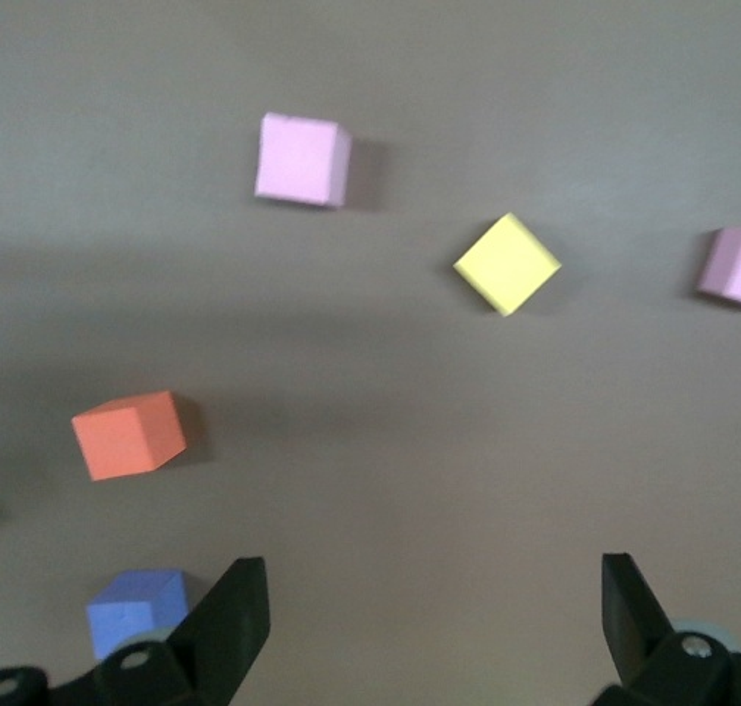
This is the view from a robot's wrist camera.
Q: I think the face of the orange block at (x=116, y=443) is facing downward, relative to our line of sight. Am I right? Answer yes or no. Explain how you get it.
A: Normal (right, down, forward): (-0.17, 0.20, -0.97)
Result: yes
